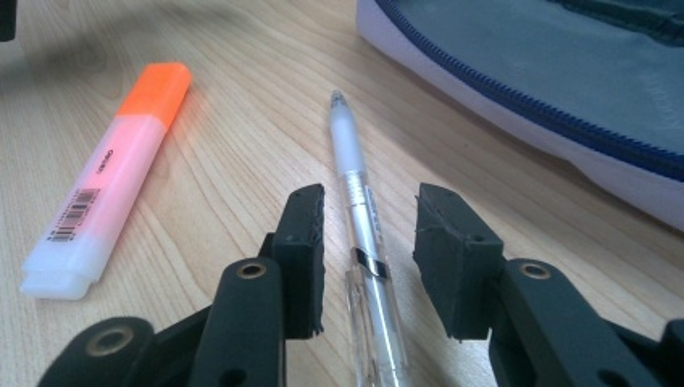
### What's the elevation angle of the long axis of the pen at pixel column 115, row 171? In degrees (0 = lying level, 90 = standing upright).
1°.

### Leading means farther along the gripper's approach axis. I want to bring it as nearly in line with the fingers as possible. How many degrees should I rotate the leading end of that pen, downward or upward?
Turn it 38° down.

